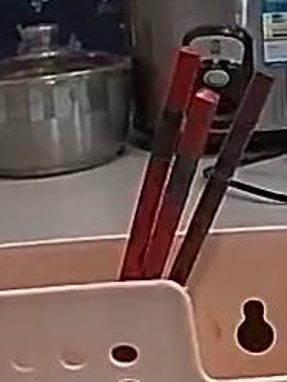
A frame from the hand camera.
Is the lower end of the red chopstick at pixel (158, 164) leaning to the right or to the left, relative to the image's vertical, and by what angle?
left by 15°
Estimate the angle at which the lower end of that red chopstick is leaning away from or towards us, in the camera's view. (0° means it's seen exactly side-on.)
away by 22°
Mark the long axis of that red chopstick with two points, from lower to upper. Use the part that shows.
(127, 281) and (191, 48)
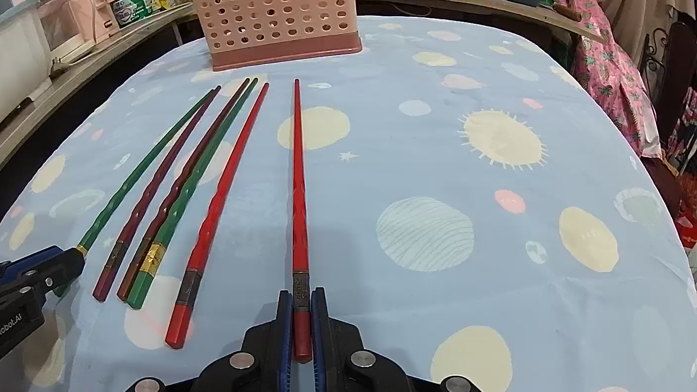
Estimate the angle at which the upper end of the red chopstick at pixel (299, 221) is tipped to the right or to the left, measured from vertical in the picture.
left by 1°
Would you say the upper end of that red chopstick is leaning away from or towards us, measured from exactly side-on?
away
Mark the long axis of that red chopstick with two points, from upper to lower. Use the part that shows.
(296, 78) and (303, 364)
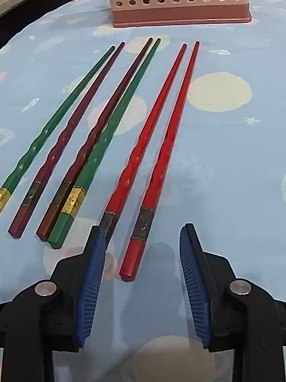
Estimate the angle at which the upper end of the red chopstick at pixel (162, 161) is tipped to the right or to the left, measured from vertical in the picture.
right by 17°
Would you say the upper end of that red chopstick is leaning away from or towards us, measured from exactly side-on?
away
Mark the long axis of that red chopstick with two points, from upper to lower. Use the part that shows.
(198, 41) and (124, 280)
